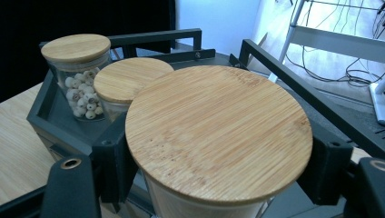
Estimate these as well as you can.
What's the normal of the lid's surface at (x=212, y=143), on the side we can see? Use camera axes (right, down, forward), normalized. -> x=0.01, y=-0.71, z=-0.70
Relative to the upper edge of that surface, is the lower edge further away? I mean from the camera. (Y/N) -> N
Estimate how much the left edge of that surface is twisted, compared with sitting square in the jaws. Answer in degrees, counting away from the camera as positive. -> 0
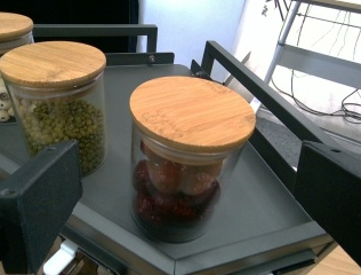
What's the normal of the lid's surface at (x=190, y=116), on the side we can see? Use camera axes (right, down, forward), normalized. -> x=0.14, y=-0.77, z=-0.62
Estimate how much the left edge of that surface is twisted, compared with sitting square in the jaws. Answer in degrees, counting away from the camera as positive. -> -5
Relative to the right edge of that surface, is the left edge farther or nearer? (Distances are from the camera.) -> nearer
